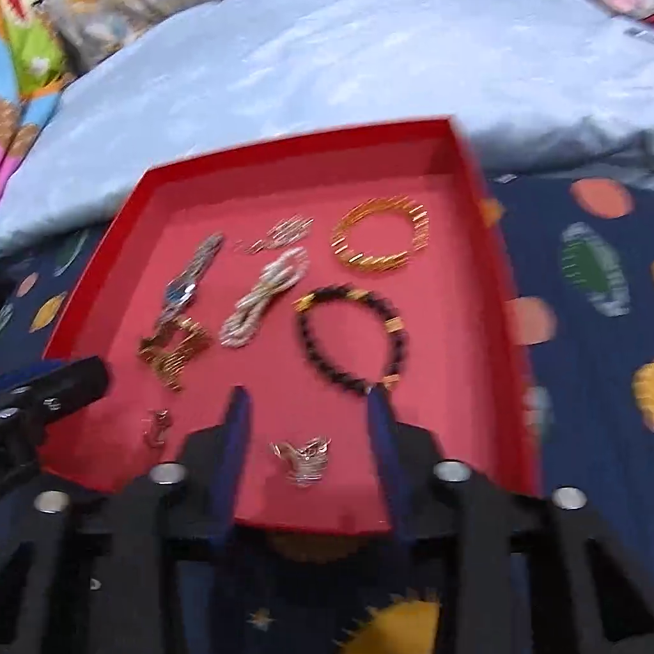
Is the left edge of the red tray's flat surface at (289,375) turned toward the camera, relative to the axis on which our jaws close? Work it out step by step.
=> Normal (right, down, forward): [-0.21, -0.53, -0.82]
Line between the fingertips: [1.00, 0.00, 0.05]
Result: no
